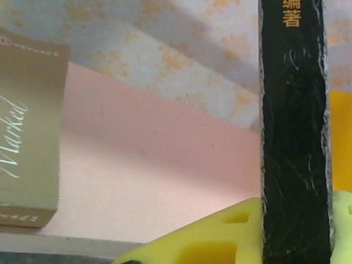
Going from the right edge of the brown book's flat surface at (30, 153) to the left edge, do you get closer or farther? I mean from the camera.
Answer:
Closer.
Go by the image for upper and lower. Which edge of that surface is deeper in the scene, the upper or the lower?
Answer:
Upper.
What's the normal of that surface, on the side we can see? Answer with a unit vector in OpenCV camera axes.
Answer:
x=0.47, y=-0.69, z=-0.55
